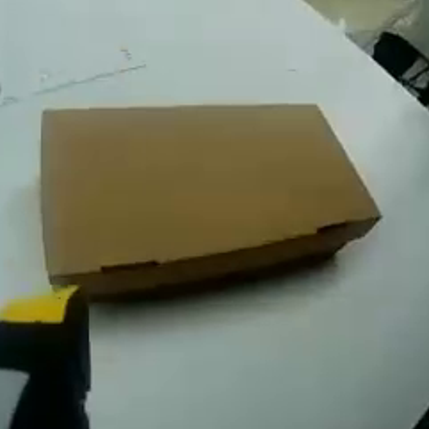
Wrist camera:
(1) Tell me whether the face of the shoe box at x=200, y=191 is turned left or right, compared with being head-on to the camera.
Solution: Right.
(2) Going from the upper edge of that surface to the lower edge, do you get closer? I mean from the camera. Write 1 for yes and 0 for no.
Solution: 1
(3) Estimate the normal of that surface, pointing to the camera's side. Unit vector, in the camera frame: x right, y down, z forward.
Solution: x=0.22, y=-0.48, z=-0.85
